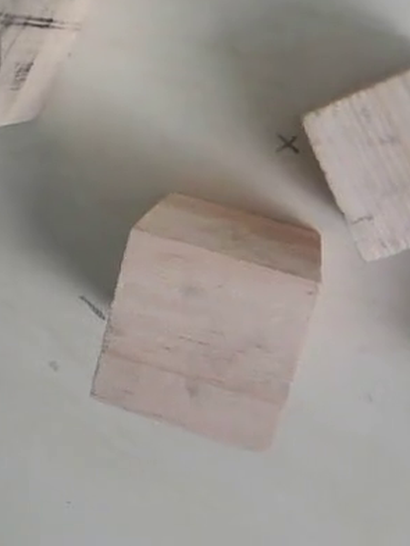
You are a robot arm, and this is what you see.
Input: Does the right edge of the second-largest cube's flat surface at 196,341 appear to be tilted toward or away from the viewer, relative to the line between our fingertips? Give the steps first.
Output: Normal (right, down, forward): [-0.17, 0.28, -0.94]
Line between the fingertips: [1.00, 0.02, 0.04]
Result: Toward the viewer.
